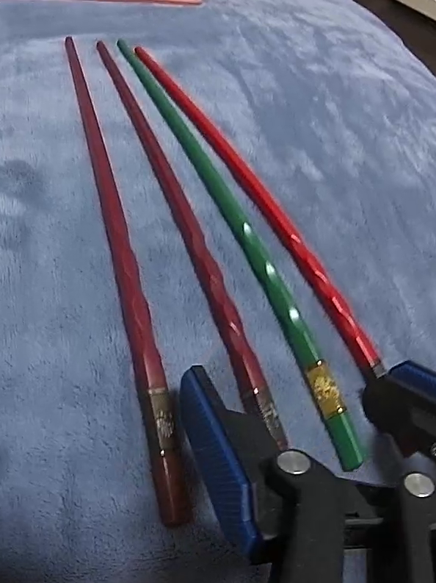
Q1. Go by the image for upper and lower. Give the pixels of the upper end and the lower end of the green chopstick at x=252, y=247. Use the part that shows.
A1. x=118, y=40 and x=356, y=468

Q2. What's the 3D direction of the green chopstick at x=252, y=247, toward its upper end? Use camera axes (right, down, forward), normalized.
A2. [-0.42, -0.84, 0.35]

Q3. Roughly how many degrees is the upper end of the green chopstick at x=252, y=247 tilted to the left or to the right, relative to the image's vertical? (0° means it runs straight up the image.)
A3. 29° left

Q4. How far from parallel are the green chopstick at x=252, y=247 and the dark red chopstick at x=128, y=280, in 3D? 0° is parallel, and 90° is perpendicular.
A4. 9°

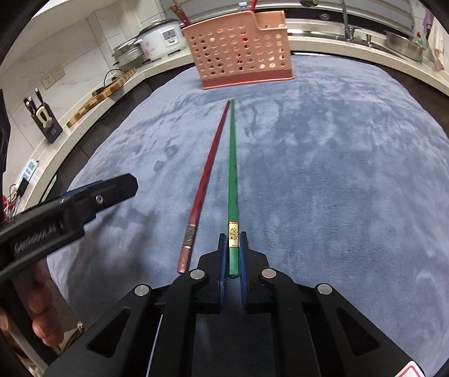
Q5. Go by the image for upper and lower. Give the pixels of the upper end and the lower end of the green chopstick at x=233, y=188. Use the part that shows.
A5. x=232, y=99 and x=233, y=278

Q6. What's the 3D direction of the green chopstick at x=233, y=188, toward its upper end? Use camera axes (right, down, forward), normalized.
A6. [0.02, -0.78, 0.62]

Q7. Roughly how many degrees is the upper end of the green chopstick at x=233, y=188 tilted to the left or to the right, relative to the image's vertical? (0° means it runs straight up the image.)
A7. 0°

